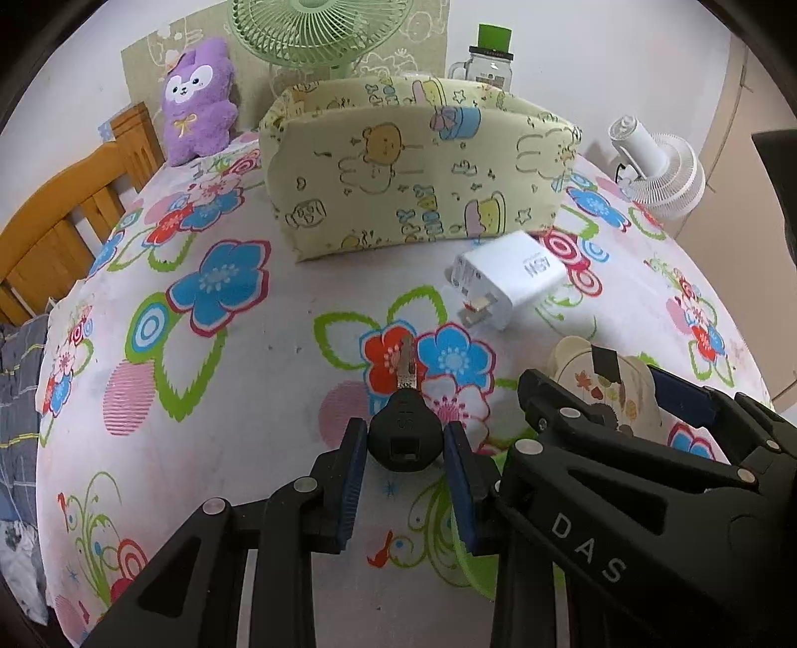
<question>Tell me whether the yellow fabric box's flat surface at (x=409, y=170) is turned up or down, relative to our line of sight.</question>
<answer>Down.</answer>
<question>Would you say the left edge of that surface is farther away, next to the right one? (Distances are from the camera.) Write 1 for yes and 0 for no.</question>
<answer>0</answer>
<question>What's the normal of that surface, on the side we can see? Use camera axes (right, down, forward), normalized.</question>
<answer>x=0.21, y=0.81, z=-0.54</answer>
